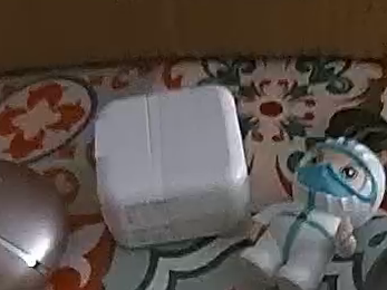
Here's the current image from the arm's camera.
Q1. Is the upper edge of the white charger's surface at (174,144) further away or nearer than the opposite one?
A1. Further away.

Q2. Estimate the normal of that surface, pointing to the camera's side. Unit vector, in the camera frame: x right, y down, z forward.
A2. [-0.11, -0.65, -0.76]

